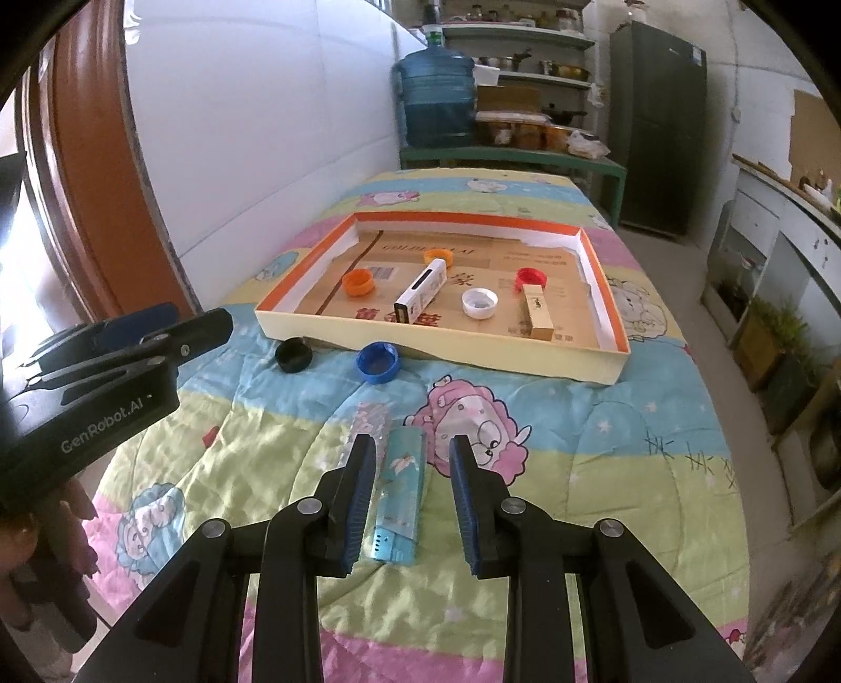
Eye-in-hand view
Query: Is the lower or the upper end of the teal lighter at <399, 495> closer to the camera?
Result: lower
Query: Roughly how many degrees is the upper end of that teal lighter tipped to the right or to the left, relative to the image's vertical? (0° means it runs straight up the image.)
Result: 7 degrees right
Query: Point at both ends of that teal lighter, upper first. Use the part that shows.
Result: <408, 425> and <391, 564>
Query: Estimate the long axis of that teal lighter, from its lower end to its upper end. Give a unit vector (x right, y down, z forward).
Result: (0.08, -0.66, 0.75)
